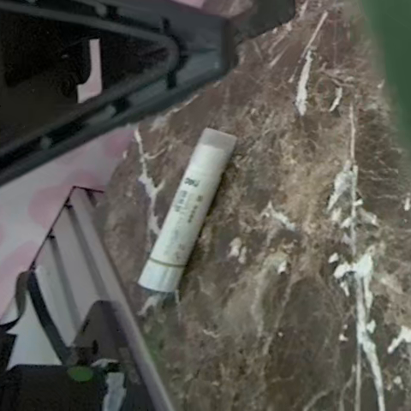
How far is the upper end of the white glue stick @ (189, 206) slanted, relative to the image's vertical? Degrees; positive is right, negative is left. 22
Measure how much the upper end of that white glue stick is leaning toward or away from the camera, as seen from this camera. Toward by 6°
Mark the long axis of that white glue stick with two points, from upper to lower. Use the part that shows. (220, 131) and (155, 291)
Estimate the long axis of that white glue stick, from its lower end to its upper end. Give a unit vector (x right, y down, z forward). (0.31, -0.95, -0.10)
